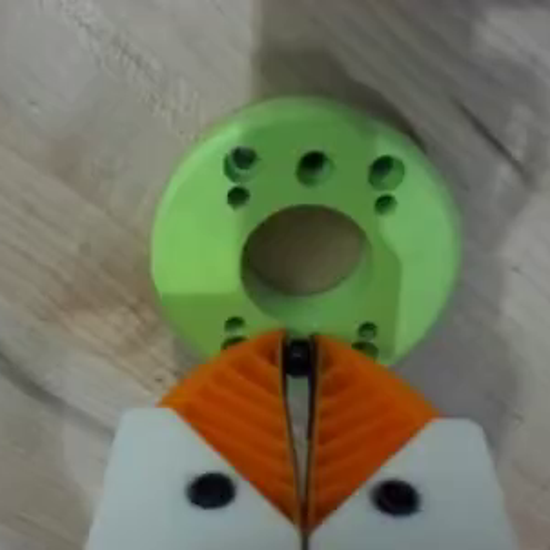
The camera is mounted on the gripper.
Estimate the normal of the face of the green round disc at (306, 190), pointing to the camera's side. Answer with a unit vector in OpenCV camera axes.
[0.01, 0.43, -0.90]
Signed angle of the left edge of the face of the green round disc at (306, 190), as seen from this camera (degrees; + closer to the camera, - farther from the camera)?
3
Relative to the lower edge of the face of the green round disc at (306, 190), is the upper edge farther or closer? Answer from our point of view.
closer
